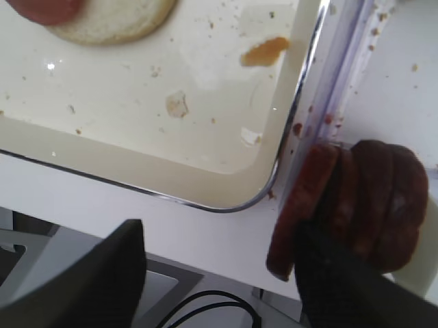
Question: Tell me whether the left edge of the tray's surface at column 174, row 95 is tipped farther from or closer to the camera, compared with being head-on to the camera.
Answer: Farther

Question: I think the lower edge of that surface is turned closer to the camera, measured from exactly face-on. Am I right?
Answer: No

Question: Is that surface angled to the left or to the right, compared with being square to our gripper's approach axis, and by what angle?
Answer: Left by 11°

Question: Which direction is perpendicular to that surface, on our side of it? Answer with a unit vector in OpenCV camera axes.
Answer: x=-0.20, y=0.39, z=-0.90

